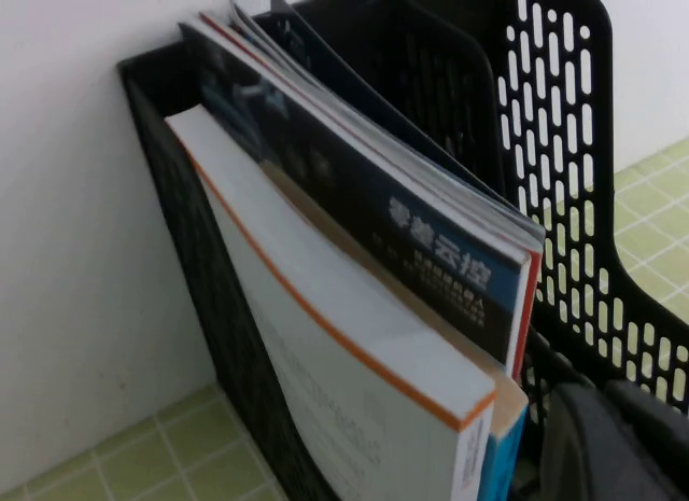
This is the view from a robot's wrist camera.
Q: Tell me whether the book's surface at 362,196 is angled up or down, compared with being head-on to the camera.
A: down
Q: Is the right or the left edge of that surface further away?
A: left
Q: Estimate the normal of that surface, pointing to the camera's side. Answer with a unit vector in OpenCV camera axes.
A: x=-0.83, y=0.39, z=-0.39
